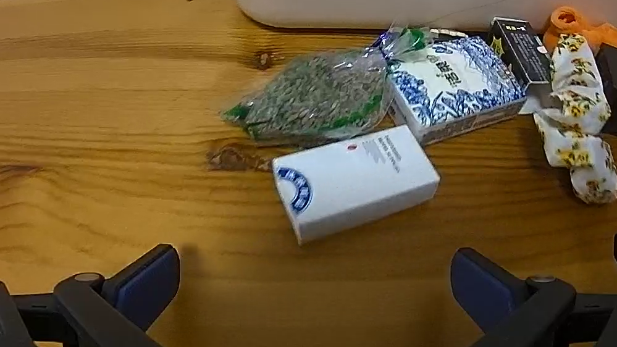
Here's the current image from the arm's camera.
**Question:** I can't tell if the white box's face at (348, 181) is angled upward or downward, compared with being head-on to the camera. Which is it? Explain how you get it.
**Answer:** Normal (right, down, forward): x=0.04, y=-0.50, z=-0.86
Result: Up.

